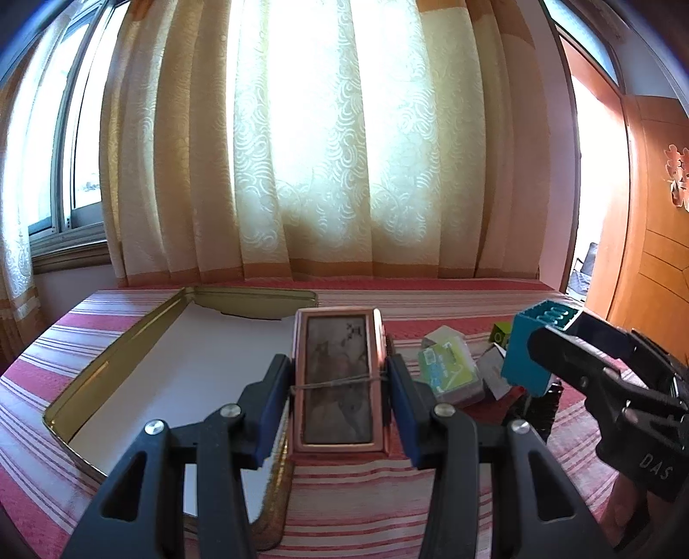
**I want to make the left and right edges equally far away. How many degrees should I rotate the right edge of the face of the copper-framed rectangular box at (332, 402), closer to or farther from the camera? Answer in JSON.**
{"turn": "farther", "degrees": 4}

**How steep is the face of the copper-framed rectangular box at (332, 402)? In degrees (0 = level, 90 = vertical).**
30°

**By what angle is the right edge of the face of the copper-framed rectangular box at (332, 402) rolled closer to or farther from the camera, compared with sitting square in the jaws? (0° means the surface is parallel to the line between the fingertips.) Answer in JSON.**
{"direction": "closer", "degrees": 4}

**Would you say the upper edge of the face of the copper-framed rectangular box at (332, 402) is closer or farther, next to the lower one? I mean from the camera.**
farther

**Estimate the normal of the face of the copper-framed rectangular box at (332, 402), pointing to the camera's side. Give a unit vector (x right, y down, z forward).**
(-0.03, -0.64, -0.77)

